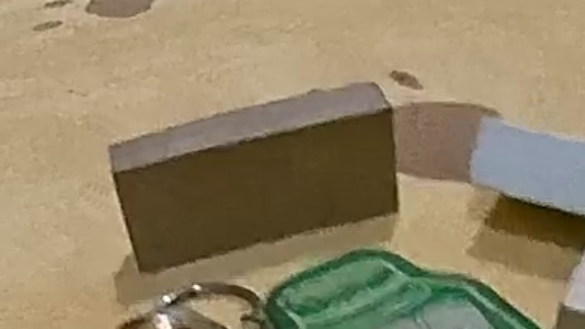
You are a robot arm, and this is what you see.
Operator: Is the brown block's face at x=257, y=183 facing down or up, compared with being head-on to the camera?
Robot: Down.
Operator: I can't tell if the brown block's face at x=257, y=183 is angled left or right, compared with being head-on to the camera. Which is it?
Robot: Right.
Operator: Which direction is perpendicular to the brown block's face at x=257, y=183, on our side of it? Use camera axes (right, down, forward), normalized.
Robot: [0.23, 0.41, -0.88]
